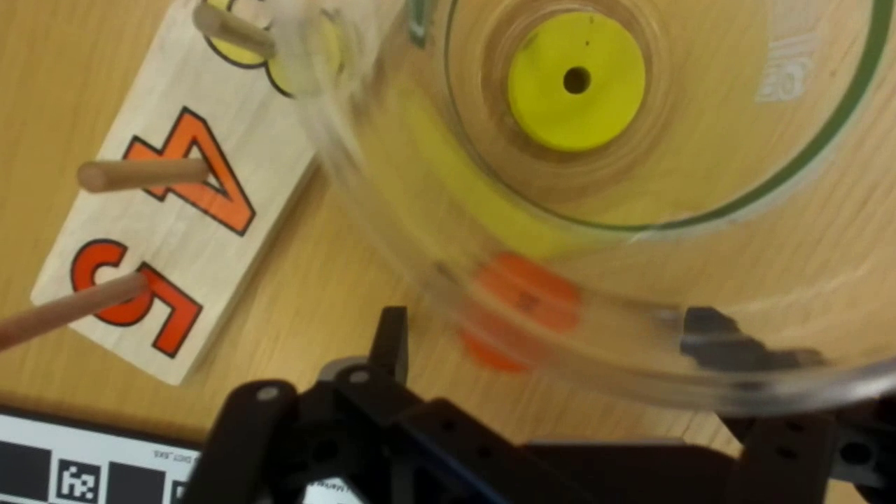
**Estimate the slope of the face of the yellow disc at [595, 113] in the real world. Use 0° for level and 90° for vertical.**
1 degree.

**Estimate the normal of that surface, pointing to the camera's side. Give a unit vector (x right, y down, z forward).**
x=-0.02, y=0.21, z=-0.98

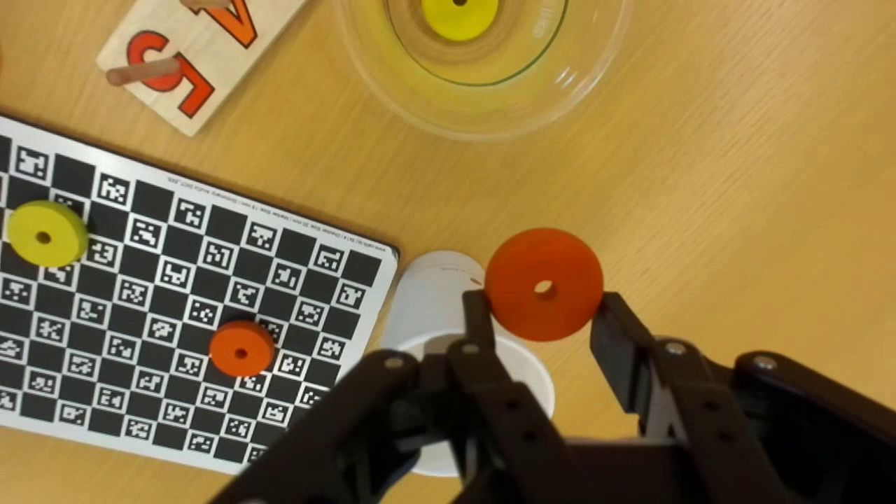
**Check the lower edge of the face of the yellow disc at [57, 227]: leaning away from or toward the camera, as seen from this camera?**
Away from the camera.

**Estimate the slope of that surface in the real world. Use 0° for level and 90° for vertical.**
4 degrees.

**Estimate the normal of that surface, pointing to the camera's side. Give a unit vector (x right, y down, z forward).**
x=0.09, y=0.39, z=-0.92

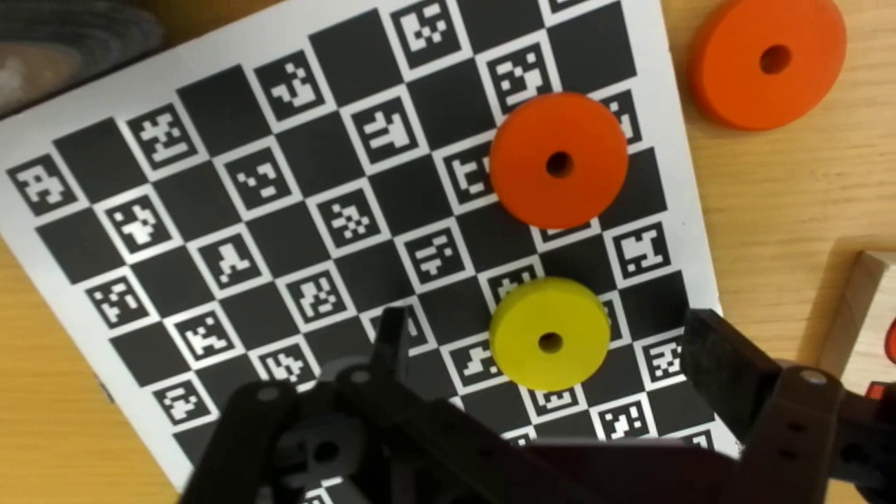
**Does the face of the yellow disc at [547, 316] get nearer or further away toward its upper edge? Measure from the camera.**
Nearer.

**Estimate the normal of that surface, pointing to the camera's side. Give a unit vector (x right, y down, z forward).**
x=-0.03, y=0.32, z=-0.95

